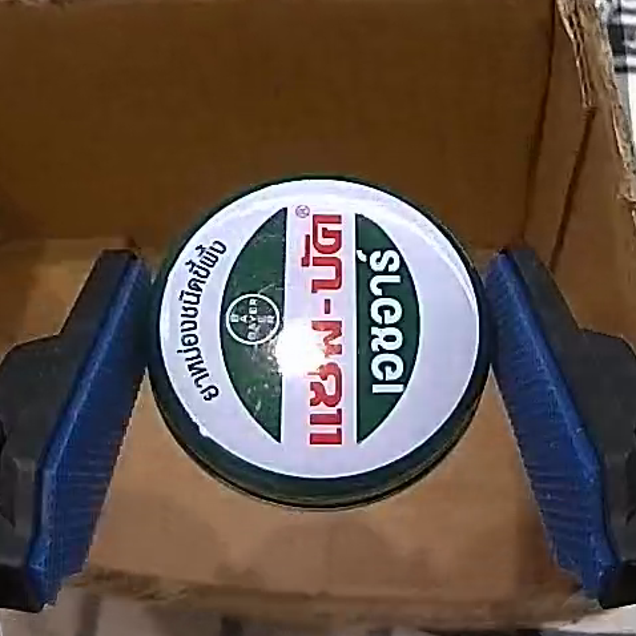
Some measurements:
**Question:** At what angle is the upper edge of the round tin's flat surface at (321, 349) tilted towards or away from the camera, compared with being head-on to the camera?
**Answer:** away by 15°

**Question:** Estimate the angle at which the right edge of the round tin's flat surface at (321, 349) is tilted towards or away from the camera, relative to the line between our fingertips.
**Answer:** 0°

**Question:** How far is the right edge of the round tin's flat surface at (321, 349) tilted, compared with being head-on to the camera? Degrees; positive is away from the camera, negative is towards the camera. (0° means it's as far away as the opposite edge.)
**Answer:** 0

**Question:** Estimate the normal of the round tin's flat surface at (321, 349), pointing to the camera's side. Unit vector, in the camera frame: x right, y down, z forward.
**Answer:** [0.00, -0.30, -0.96]

